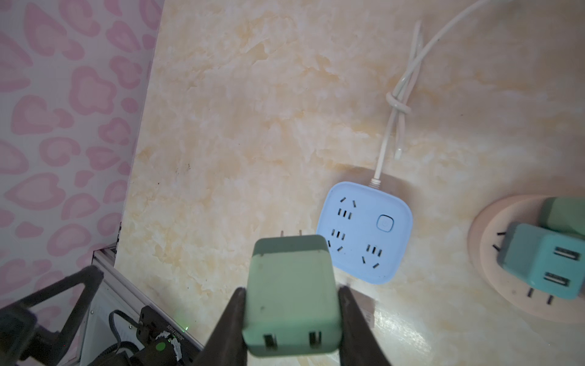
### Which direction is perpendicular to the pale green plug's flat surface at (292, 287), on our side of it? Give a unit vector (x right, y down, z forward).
x=-0.06, y=-0.86, z=-0.51

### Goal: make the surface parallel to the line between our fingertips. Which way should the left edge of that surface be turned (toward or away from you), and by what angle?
Turn it 4 degrees toward me

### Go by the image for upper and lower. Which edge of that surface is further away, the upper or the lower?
Upper

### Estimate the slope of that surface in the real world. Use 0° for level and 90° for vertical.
59 degrees

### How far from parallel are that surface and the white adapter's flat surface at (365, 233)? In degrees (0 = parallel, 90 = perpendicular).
59 degrees

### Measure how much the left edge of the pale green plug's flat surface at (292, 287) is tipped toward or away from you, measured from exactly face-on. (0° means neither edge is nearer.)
4 degrees away

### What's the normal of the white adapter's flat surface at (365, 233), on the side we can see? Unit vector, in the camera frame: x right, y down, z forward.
x=-0.39, y=-0.02, z=-0.92

